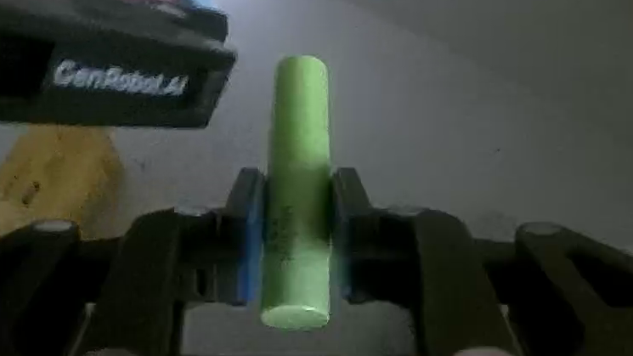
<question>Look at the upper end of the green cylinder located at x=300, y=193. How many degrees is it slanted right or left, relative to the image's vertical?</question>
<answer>1° right</answer>
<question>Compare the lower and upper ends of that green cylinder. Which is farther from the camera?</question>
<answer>The upper end</answer>
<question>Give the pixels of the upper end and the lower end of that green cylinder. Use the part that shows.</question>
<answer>x=302, y=56 and x=297, y=329</answer>
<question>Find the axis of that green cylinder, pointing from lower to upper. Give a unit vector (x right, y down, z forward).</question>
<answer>[0.00, -0.87, 0.49]</answer>
